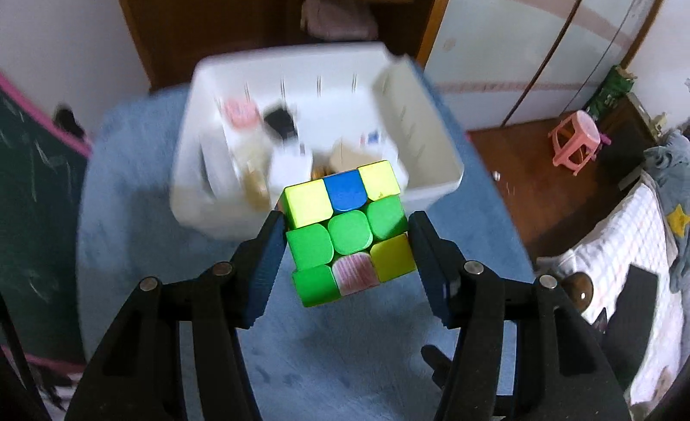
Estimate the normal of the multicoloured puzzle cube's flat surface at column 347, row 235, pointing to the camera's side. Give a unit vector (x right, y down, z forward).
(0.14, -0.13, -0.98)

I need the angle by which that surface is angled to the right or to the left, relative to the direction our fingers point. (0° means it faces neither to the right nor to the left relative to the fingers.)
to the right by 9°

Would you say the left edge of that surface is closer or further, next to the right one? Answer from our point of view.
closer

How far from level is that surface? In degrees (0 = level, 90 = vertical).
14°

